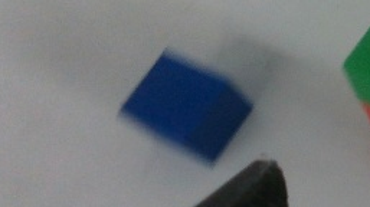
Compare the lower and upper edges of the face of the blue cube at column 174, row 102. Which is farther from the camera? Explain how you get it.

Normal (right, down, forward): [-0.39, -0.36, -0.84]
Result: upper

